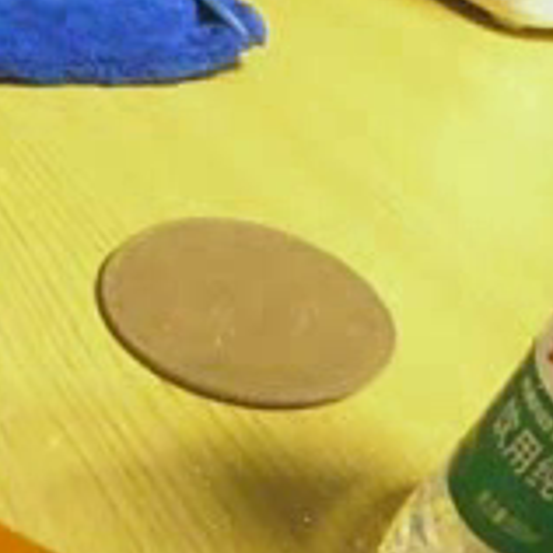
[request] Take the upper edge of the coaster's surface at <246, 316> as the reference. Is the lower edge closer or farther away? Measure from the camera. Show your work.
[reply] Normal (right, down, forward): x=0.35, y=-0.76, z=-0.55
Result: Closer.
